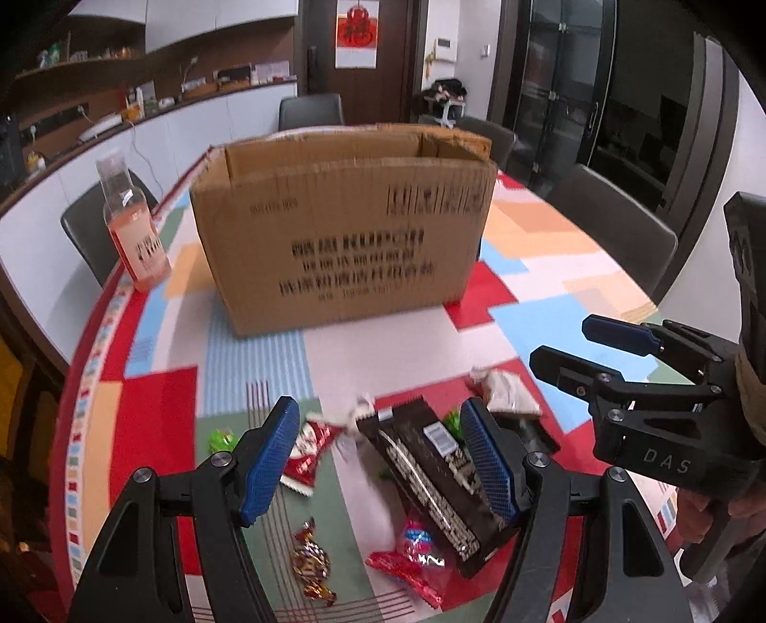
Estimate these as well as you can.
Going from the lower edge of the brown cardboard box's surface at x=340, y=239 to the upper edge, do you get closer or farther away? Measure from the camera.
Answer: Closer
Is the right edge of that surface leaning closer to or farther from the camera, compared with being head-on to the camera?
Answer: Farther
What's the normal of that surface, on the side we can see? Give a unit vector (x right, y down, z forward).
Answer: (0.27, 0.70, -0.66)
